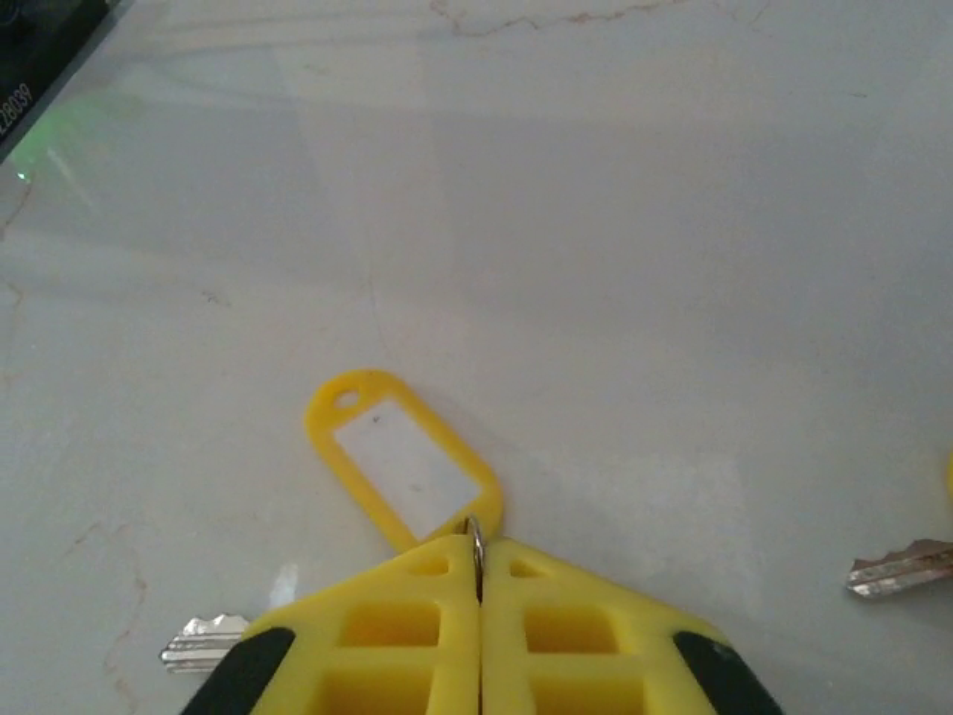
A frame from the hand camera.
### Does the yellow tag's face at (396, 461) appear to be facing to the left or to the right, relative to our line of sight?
left

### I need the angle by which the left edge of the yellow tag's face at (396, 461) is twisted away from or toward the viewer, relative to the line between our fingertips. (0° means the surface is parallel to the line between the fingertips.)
6 degrees away

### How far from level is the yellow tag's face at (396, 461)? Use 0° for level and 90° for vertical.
2 degrees

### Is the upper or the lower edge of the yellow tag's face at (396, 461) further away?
upper

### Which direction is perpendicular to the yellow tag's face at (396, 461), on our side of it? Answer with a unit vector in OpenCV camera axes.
x=-0.10, y=-0.59, z=-0.80

